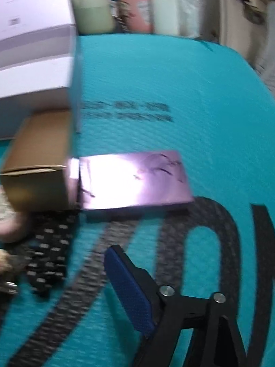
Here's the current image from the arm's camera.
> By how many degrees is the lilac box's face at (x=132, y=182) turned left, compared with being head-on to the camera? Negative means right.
-5
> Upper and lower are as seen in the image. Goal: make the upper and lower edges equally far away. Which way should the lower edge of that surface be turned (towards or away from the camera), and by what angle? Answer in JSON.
{"turn": "away", "degrees": 31}
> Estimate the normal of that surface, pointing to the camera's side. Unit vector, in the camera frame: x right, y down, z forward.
[0.10, -0.51, -0.85]
